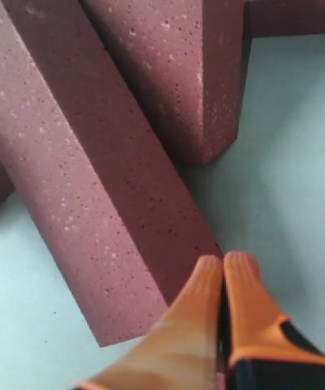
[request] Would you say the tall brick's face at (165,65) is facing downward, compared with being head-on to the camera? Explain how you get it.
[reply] Normal (right, down, forward): (-0.66, 0.46, -0.60)
Result: yes
